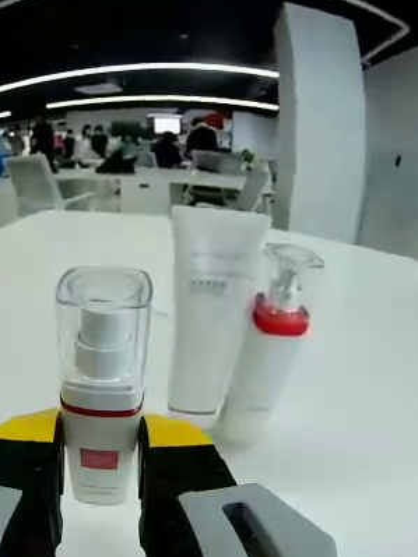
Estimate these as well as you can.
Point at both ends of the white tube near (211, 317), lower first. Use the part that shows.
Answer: (192, 424) and (220, 209)
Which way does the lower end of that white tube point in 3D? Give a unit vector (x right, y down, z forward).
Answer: (-0.08, 0.95, 0.31)
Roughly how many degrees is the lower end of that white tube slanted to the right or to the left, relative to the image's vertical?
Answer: To the left by 7°.
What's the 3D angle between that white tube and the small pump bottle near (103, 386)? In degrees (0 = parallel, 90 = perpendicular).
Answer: 6°.
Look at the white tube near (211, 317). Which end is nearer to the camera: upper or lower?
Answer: The upper end.
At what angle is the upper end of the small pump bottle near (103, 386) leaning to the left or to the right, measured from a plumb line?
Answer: To the right by 3°.
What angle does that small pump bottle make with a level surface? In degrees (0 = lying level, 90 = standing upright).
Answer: 78°.
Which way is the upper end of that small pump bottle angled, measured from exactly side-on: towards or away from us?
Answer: Towards us.
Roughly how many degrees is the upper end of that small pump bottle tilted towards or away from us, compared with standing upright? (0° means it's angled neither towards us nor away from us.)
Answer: Away from us by 12°.
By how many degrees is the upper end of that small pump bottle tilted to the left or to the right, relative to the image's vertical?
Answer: To the right by 2°.
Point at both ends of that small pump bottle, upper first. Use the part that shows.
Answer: (107, 267) and (97, 503)
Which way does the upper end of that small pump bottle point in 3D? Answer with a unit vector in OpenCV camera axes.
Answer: (0.11, -0.97, -0.21)
